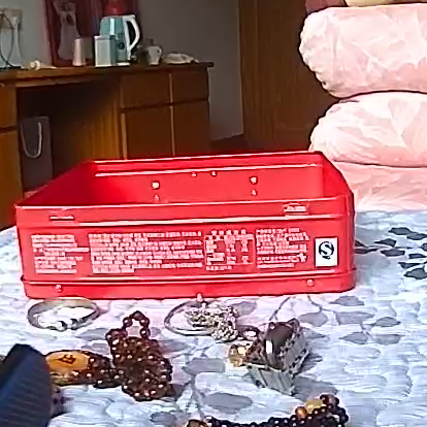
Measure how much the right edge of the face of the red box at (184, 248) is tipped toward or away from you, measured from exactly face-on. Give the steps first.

Normal (right, down, forward): x=-0.06, y=0.22, z=-0.97
Result: 7 deg toward

